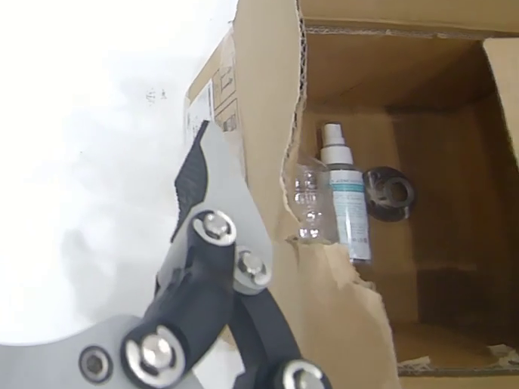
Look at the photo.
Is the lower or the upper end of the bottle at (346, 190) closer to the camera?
The lower end
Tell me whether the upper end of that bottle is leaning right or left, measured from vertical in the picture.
Left
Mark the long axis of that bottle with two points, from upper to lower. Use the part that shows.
(330, 122) and (360, 262)
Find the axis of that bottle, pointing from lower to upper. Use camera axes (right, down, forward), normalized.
[-0.07, -0.96, 0.27]
